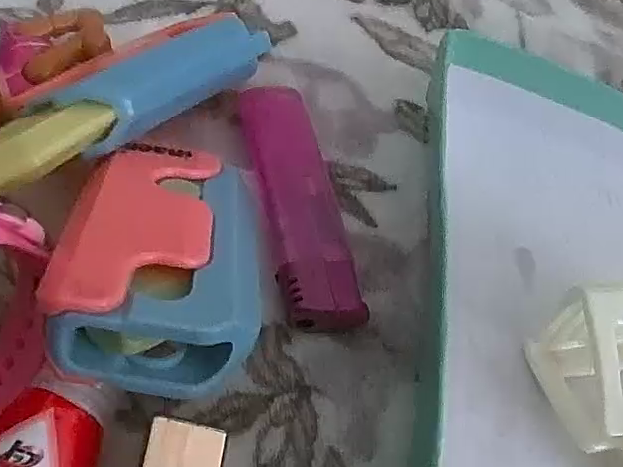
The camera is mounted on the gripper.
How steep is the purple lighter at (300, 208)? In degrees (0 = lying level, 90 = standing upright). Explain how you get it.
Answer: Ends: upper (261, 85); lower (332, 334)
Axis, lower to upper (right, down, forward): x=-0.20, y=-0.78, z=0.59
Up: x=0.15, y=-0.60, z=-0.79
Result: 2°
